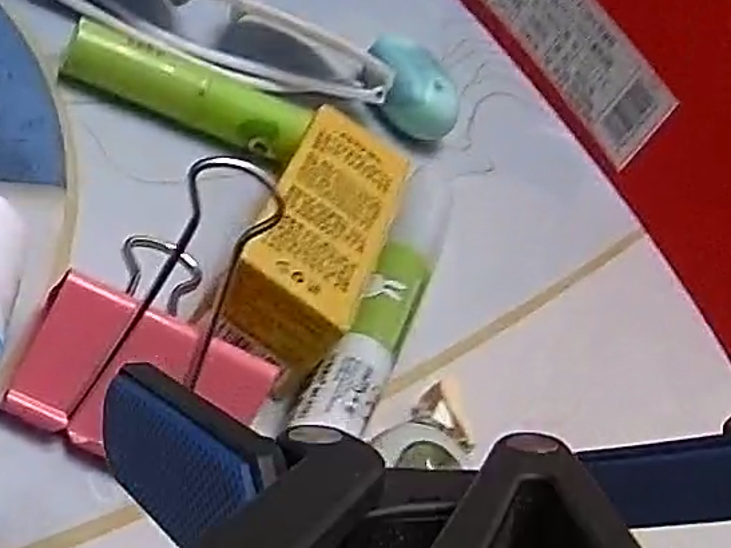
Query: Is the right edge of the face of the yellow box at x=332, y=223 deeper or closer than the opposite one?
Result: Deeper
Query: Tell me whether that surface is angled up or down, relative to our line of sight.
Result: Up
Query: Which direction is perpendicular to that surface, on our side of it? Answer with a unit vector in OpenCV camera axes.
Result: [0.54, -0.57, -0.62]
